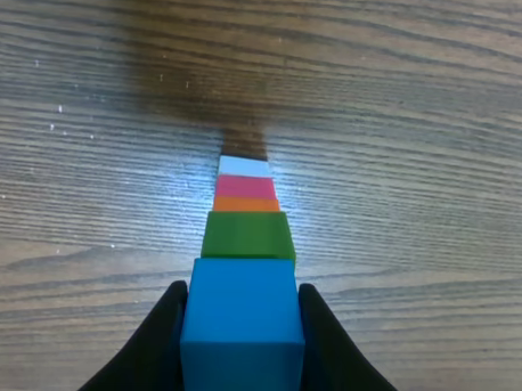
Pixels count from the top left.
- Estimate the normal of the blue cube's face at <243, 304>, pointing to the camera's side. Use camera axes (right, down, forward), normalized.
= (0.05, -0.84, -0.54)
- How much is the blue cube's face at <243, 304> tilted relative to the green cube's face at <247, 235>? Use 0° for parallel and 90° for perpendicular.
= 2°
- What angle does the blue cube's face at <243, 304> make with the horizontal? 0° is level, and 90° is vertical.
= 80°
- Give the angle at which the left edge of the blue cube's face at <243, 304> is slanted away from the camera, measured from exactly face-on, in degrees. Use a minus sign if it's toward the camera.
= -2
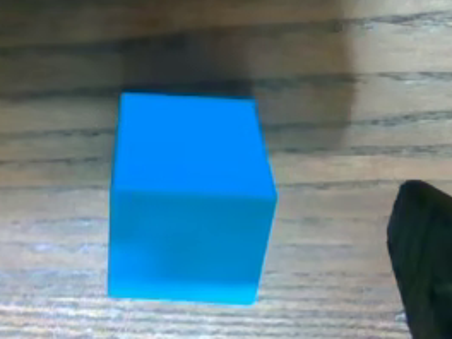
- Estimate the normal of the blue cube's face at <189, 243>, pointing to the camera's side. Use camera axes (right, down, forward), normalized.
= (0.13, 0.62, -0.78)
